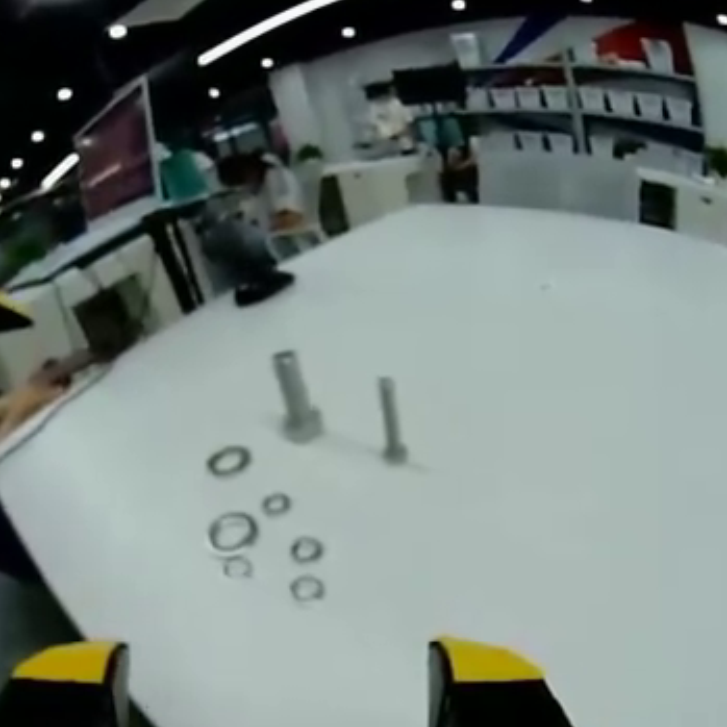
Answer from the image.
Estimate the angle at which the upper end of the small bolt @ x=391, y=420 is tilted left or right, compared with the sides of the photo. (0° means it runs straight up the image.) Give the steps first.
Ends: upper x=384, y=377; lower x=396, y=464
Result: 8° left
